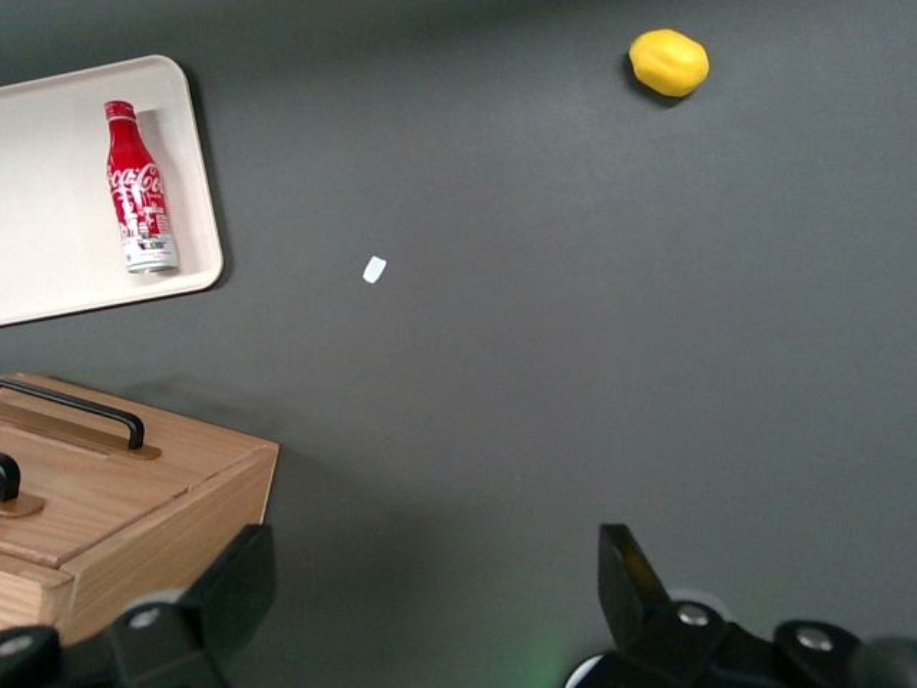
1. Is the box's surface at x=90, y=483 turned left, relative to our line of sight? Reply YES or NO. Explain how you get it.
Normal (right, down, forward): [0.28, -0.96, -0.08]
Result: NO
